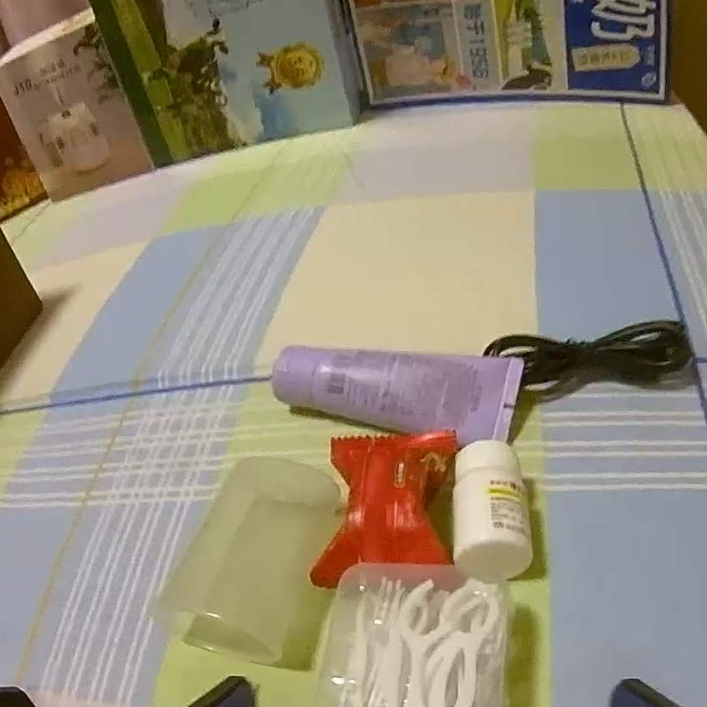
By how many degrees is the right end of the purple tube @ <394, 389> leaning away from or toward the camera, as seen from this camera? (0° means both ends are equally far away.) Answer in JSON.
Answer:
{"direction": "toward", "degrees": 14}
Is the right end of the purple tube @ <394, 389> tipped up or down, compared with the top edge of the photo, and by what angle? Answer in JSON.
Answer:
{"direction": "down", "degrees": 7}
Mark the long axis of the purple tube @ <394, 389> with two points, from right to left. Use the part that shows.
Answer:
<517, 405> and <271, 375>
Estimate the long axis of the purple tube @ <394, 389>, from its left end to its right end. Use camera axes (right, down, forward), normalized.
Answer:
x=0.95, y=0.10, z=-0.30
